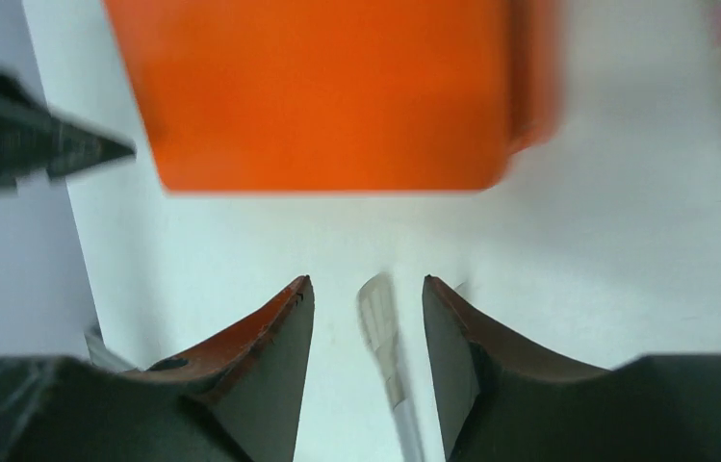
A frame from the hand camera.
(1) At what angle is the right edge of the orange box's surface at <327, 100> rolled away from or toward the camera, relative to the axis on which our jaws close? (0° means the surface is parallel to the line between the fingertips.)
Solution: toward the camera by 36 deg
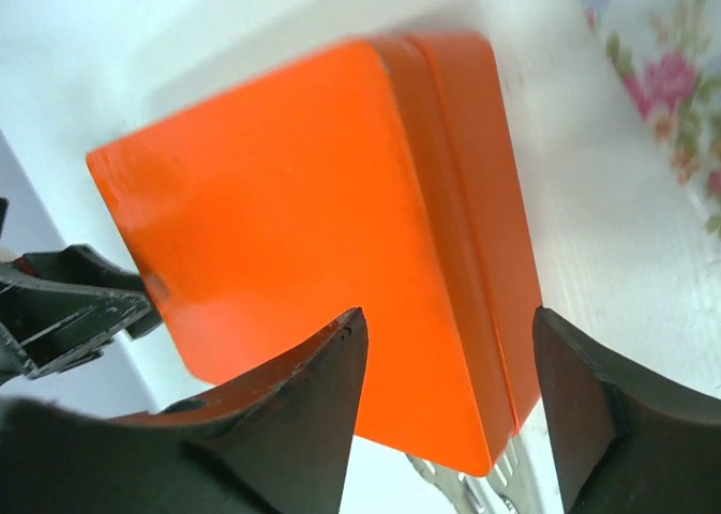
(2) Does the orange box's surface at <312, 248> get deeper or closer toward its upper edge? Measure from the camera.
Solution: closer
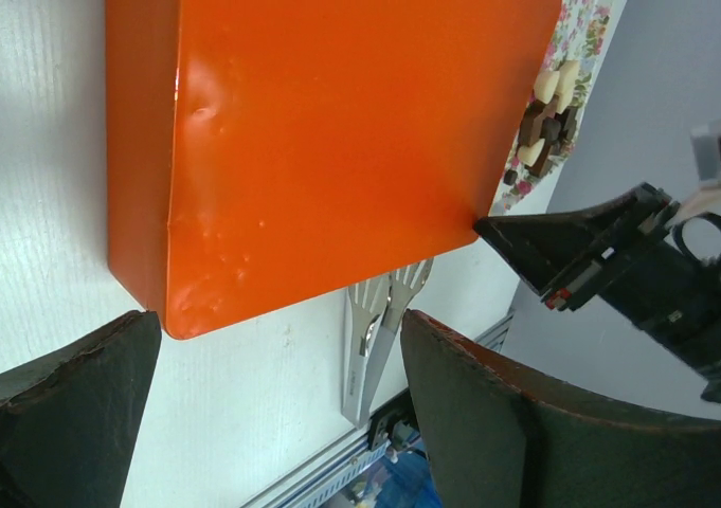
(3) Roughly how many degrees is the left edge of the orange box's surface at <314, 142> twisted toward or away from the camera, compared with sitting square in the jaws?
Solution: toward the camera by 39 deg
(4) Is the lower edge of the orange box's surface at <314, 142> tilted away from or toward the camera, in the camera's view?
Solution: away from the camera
